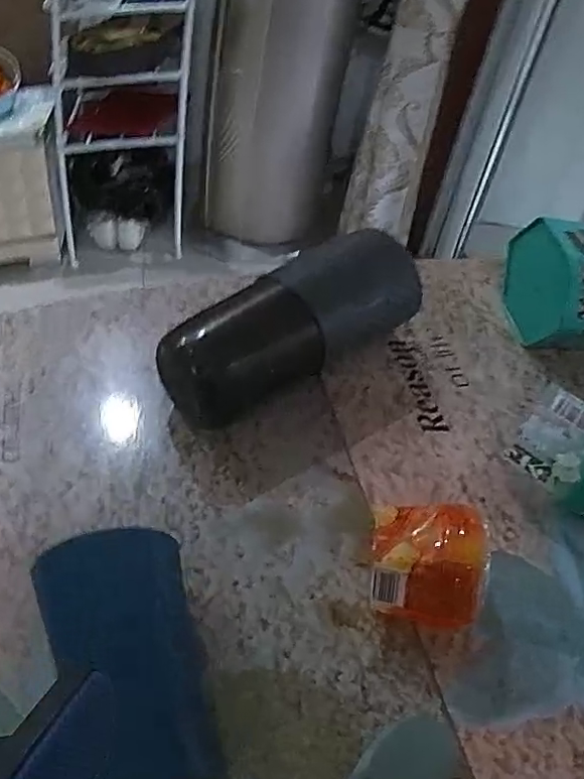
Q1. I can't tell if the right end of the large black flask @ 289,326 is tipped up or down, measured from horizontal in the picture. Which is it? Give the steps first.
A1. Ends: right 413,259; left 168,399
Result: Up.

